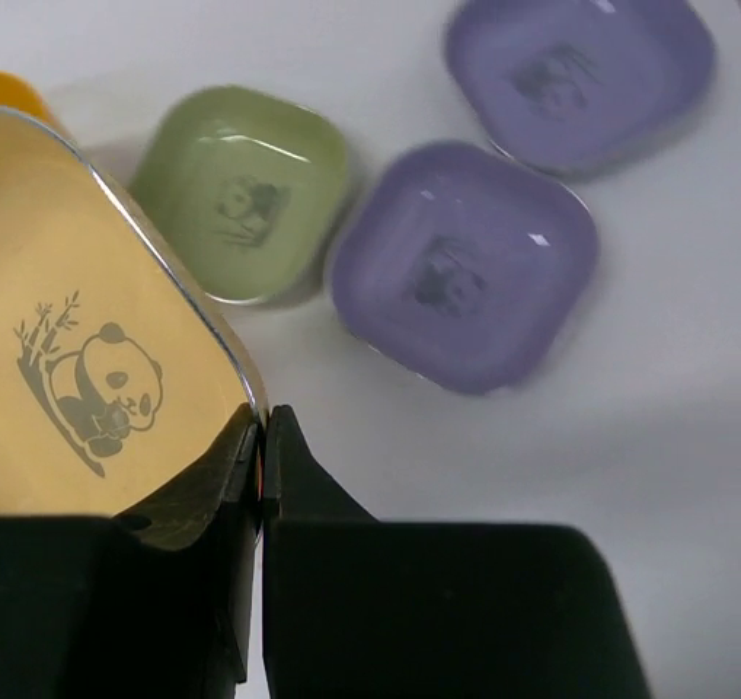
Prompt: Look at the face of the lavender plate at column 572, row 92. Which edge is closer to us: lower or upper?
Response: lower

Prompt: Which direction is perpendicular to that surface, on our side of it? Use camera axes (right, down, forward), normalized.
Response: (-0.05, -0.17, -0.98)

